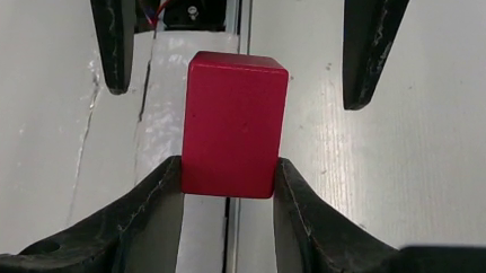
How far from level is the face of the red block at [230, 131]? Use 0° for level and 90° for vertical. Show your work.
Normal (right, down, forward): x=0.02, y=0.26, z=-0.96
Up: x=-0.09, y=-0.37, z=-0.92
Result: 38 degrees.
